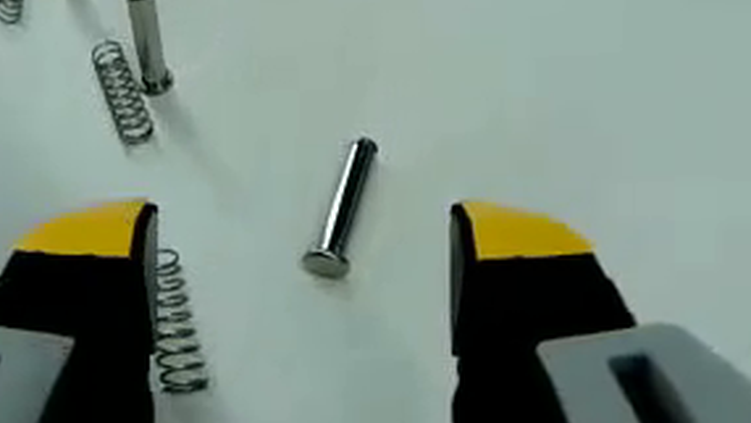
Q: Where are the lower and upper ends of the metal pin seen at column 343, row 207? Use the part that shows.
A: column 321, row 277 and column 364, row 137
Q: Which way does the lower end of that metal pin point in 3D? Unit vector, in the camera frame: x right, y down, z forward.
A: x=-0.19, y=0.79, z=-0.59
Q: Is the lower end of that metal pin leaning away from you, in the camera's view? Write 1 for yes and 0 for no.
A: 0
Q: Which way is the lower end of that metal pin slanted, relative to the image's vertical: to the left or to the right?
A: left
